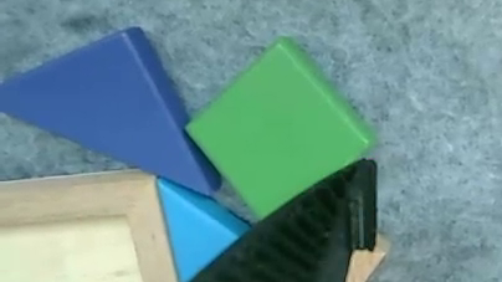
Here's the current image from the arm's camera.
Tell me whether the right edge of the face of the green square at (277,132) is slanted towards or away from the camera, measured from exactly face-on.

towards the camera

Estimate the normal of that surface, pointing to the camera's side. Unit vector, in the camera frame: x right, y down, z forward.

(-0.40, 0.16, -0.90)

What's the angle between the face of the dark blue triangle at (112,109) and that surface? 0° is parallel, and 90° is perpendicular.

11°

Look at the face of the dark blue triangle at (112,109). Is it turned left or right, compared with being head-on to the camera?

left

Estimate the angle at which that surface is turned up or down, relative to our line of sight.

19° down

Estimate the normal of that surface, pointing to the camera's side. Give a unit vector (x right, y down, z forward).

(-0.32, 0.34, -0.88)

